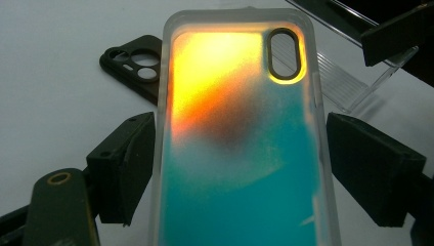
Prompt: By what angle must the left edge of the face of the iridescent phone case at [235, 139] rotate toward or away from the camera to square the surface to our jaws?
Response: turn it toward the camera by 2°

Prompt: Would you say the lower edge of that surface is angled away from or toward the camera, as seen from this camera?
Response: toward

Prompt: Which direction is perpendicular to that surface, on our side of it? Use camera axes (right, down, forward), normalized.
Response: x=-0.04, y=-0.28, z=-0.96

